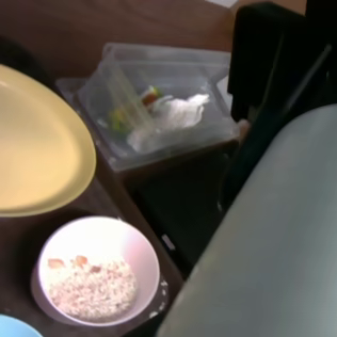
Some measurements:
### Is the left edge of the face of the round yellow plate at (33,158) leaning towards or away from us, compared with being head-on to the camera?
towards

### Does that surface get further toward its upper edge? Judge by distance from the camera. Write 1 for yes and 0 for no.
1

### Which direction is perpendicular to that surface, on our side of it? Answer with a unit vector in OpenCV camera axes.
[0.57, -0.43, -0.70]

